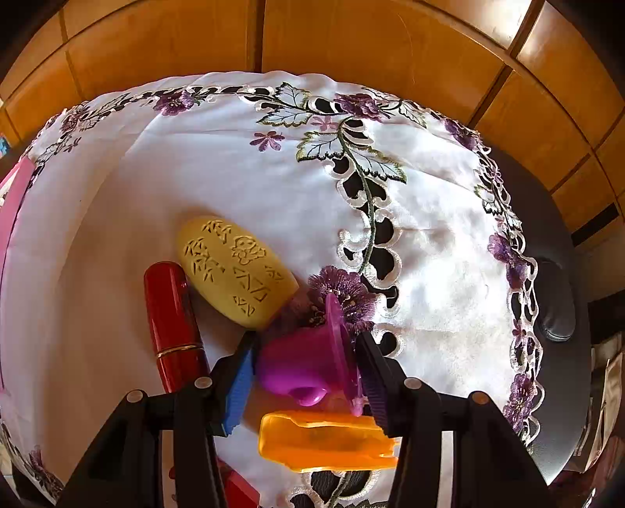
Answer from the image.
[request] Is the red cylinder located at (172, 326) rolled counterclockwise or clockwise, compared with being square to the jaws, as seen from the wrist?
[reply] counterclockwise
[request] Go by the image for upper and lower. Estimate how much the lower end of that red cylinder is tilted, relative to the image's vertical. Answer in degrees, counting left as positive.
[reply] -12
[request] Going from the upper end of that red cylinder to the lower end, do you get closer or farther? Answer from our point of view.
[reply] closer
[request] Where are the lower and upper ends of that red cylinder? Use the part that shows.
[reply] (189, 388) and (162, 261)
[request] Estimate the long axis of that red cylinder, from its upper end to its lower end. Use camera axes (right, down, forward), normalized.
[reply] x=0.36, y=0.85, z=-0.38
